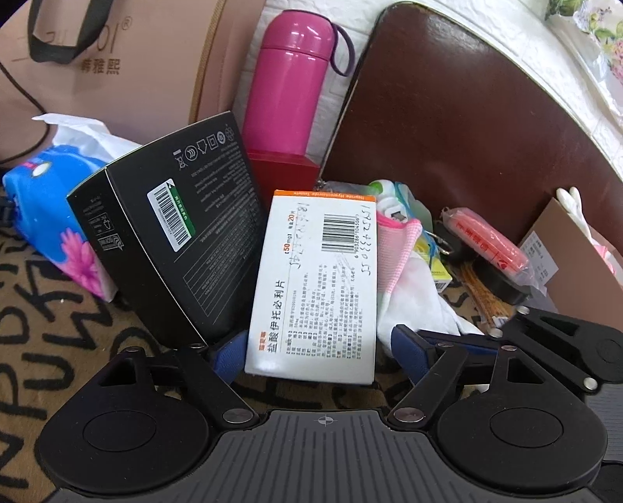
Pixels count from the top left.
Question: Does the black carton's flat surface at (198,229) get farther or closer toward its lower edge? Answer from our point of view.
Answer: Closer.

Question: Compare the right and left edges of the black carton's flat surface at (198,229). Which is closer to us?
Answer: Left.

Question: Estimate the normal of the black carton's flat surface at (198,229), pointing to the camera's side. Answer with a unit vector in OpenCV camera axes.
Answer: (0.92, -0.11, -0.38)

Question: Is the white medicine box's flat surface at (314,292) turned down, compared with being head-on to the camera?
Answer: No.

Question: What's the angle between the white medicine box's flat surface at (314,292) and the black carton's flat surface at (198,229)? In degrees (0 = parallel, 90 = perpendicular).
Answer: 65°.

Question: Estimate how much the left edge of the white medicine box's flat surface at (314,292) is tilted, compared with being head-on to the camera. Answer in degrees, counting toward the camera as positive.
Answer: 2

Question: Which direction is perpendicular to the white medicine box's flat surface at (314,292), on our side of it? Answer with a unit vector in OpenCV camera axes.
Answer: (0.03, -0.42, -0.91)

